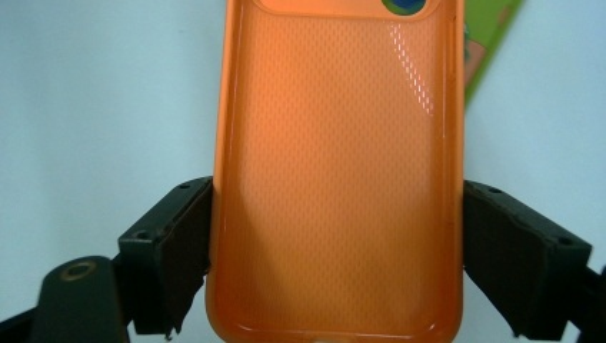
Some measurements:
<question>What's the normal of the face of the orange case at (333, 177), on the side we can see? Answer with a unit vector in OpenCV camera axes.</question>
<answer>[0.01, -0.13, -0.99]</answer>
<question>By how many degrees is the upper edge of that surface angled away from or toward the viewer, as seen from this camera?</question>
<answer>6° away from the viewer.</answer>
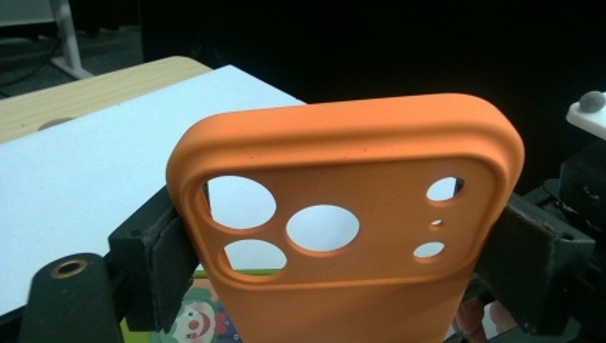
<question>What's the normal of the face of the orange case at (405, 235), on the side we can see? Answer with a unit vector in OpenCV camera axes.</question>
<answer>[-0.01, 0.57, -0.82]</answer>
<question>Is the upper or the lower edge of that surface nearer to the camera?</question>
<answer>The upper edge.</answer>
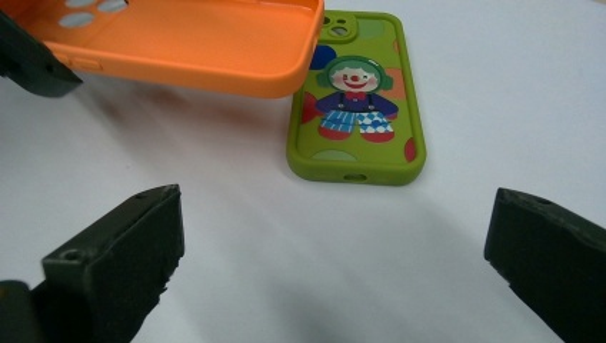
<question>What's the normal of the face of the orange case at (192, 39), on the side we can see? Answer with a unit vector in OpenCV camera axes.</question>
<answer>[-0.02, -0.57, -0.82]</answer>
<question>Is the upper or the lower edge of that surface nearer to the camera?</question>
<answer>The lower edge.</answer>
